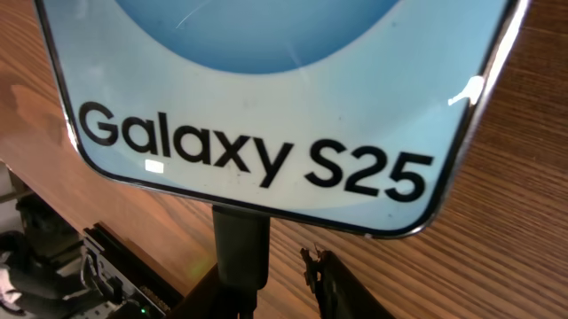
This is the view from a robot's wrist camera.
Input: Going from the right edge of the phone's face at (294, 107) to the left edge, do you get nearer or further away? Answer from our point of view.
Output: Further away.
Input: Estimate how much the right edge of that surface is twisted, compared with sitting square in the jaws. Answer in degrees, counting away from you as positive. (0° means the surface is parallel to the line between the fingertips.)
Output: -12
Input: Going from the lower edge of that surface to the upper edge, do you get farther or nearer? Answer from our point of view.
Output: Nearer.
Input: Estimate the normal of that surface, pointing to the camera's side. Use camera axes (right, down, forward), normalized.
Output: (-0.20, 0.39, -0.90)
